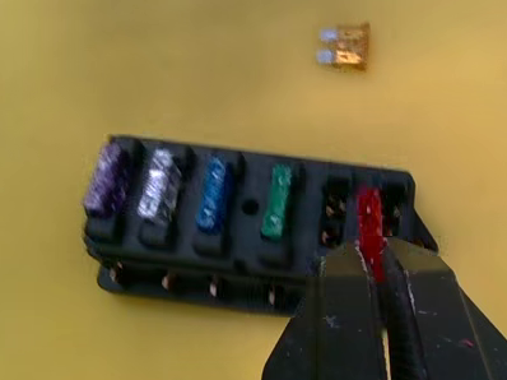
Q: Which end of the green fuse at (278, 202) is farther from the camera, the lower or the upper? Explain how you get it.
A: Ends: upper (285, 165); lower (271, 240)
Axis, lower to upper (right, down, forward): (0.19, -0.92, 0.33)
Result: upper
